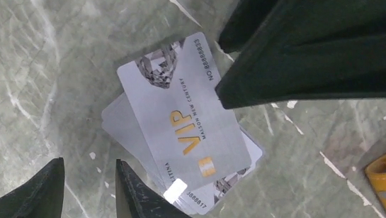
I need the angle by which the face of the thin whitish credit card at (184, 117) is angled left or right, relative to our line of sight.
right by 16°

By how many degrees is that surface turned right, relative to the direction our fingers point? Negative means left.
1

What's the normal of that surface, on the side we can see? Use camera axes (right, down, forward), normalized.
[0.29, 0.07, -0.95]

